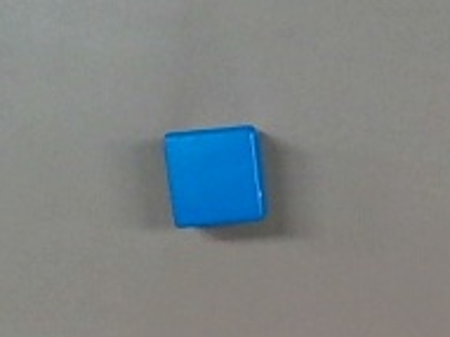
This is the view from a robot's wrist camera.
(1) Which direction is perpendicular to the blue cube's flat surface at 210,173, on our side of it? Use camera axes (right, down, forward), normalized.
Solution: [-0.09, 0.08, -0.99]
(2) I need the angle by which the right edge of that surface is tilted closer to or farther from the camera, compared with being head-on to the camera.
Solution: closer by 6°
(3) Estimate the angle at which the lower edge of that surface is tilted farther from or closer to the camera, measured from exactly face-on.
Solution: farther by 5°
